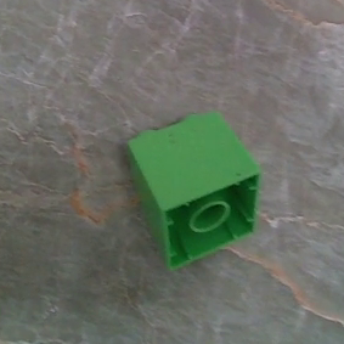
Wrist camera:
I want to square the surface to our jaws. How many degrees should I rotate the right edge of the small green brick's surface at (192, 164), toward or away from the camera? turn it 4° toward the camera
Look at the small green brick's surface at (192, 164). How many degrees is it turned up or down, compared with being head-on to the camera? 42° up
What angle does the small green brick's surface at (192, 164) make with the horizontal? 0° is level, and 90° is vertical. 45°
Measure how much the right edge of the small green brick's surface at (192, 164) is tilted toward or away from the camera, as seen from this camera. 5° away
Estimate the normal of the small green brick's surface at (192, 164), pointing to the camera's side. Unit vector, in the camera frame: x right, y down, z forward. [0.04, -0.66, -0.75]
